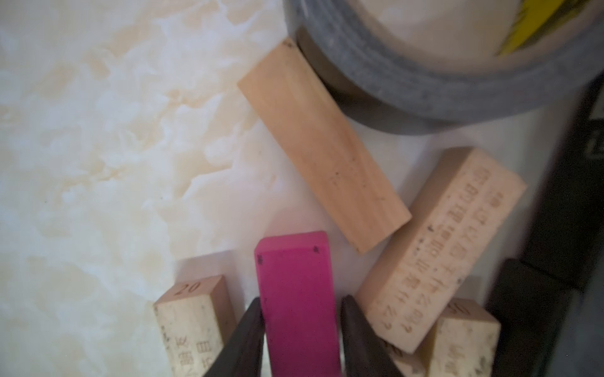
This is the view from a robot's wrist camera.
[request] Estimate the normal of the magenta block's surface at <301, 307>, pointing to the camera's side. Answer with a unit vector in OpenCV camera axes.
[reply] [0.00, 0.11, -0.99]
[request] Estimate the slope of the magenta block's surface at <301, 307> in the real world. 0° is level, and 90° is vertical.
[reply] 1°
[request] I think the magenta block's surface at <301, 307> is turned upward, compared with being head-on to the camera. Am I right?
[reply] No
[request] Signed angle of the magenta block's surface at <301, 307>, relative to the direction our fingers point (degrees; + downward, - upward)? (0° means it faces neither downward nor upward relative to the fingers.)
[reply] -20
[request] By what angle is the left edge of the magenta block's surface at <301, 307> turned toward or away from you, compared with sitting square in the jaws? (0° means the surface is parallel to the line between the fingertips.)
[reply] 0°
